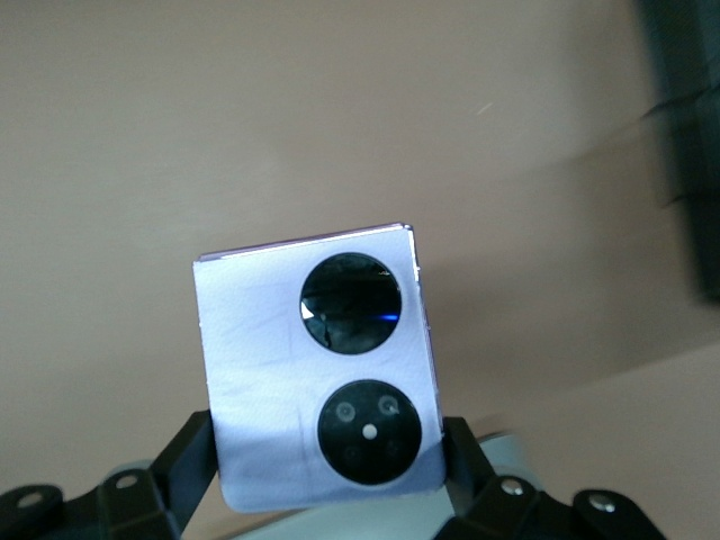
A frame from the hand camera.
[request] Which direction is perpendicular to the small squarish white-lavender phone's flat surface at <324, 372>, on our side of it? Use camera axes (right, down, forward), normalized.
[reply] x=-0.14, y=-0.03, z=-0.99
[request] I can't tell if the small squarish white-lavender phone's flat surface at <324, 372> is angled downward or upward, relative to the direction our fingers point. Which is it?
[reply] Up
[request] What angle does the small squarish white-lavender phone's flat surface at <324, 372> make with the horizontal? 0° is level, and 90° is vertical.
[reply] 14 degrees
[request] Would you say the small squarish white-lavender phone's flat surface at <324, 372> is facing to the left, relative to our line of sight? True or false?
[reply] True
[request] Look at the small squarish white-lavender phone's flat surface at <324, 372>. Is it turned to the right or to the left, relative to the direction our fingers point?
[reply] Left
